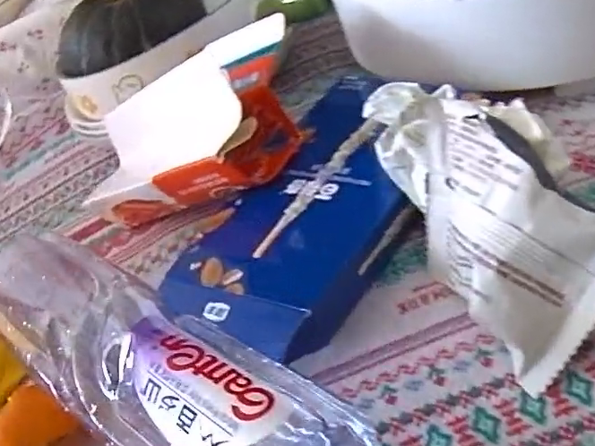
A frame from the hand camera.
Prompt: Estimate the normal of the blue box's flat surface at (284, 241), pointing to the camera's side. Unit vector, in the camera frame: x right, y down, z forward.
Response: [-0.35, -0.72, -0.60]

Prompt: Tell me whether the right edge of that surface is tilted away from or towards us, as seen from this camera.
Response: Towards us

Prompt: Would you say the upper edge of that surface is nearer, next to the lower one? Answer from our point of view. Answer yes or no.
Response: No

